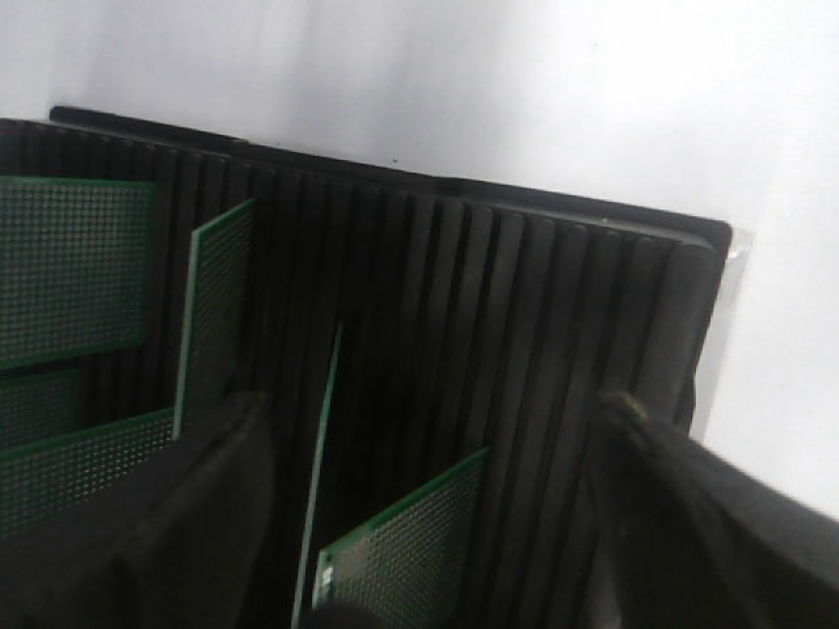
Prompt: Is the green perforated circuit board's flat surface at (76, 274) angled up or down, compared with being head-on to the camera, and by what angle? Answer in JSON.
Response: {"direction": "down", "degrees": 13}

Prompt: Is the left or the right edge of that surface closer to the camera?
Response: Left.

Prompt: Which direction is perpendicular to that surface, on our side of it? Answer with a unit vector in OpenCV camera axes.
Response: [0.78, 0.24, -0.57]

